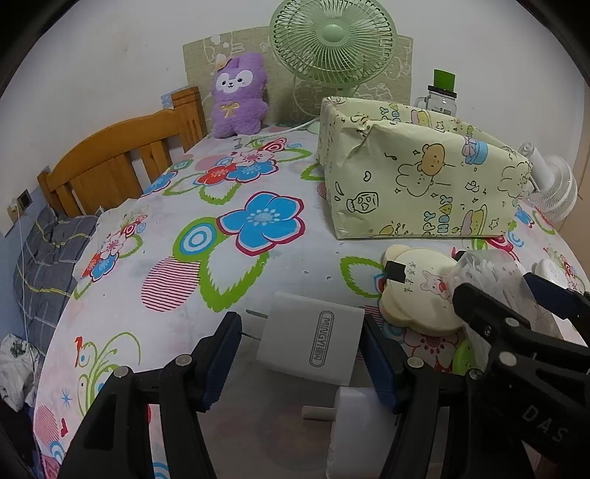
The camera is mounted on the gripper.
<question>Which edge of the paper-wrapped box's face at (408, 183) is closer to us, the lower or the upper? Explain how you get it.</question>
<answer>Normal (right, down, forward): (-0.02, 0.70, -0.71)
Result: The upper edge.</answer>
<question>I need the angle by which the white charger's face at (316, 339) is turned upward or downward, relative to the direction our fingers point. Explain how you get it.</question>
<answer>Normal (right, down, forward): (-0.06, -0.46, -0.89)
Fingers: (0.00, -0.19, 0.98)
Result: 38 deg upward.</answer>
